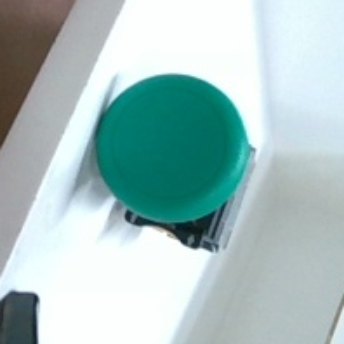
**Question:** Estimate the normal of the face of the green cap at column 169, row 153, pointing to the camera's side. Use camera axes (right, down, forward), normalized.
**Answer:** (0.07, -0.09, -0.99)

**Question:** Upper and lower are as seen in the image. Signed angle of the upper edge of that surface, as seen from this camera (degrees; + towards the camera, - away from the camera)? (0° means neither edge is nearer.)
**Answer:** -7

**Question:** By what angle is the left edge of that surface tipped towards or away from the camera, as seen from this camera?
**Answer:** Towards by 4°

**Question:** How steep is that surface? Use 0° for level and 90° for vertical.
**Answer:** 72°

